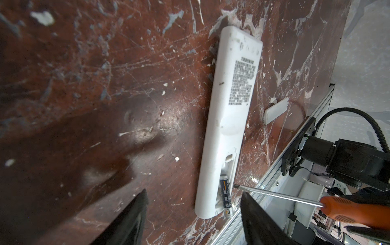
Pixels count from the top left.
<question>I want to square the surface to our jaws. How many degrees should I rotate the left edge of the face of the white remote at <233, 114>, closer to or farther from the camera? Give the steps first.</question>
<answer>Normal (right, down, forward): (0.60, 0.27, -0.75)
Line between the fingertips: (1.00, 0.00, 0.03)
Result: turn it 36° farther from the camera</answer>
